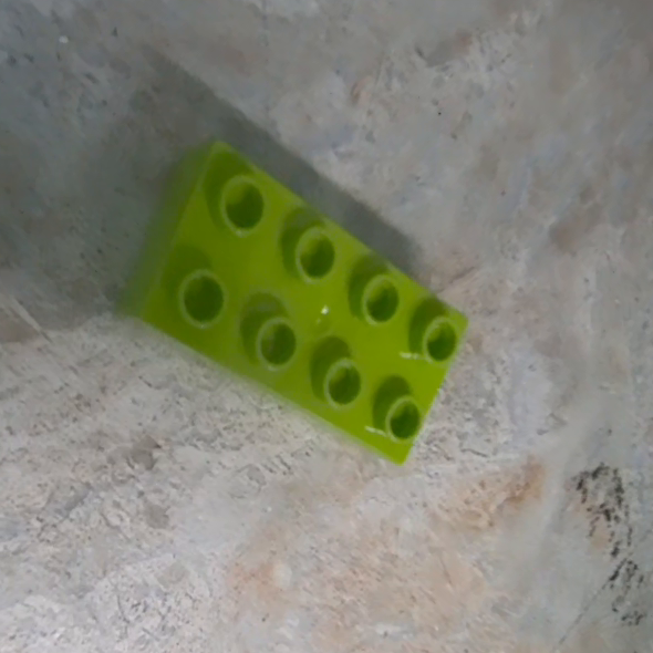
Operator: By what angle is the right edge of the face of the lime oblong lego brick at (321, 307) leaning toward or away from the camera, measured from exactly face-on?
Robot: 29° away
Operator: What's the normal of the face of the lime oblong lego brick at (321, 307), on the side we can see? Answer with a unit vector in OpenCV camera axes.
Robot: x=0.49, y=0.06, z=-0.87
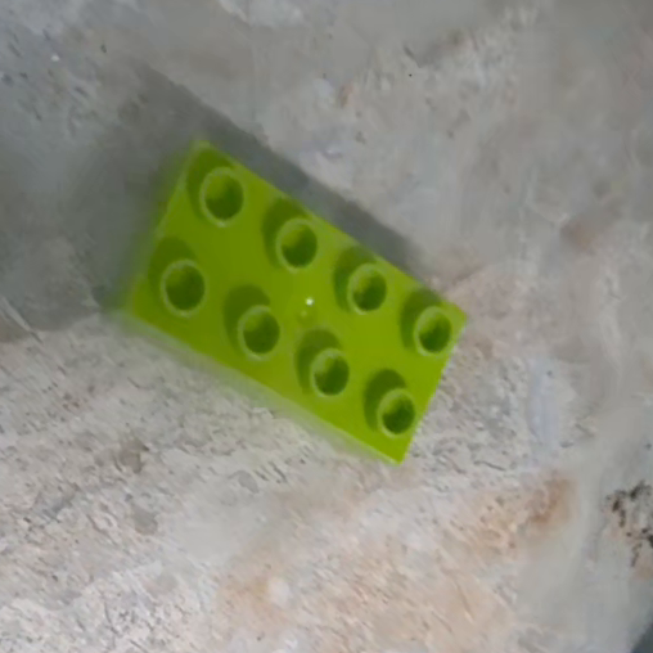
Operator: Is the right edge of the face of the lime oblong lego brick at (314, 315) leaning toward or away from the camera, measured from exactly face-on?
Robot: Away
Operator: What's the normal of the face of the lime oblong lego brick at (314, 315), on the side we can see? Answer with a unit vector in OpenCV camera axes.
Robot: x=0.45, y=-0.05, z=-0.89
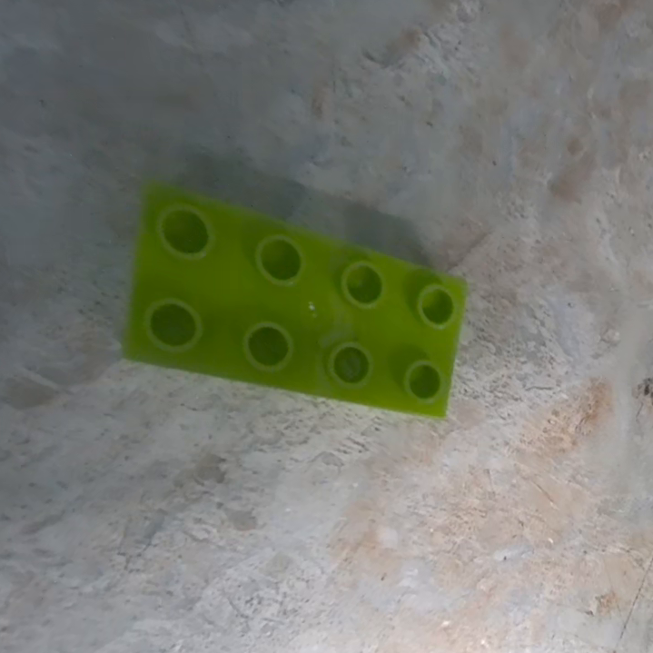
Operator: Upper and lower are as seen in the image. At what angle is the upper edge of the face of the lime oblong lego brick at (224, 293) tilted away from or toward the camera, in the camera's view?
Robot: 4° away
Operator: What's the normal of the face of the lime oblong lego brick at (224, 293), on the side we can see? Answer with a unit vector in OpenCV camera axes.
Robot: x=0.14, y=-0.03, z=-0.99
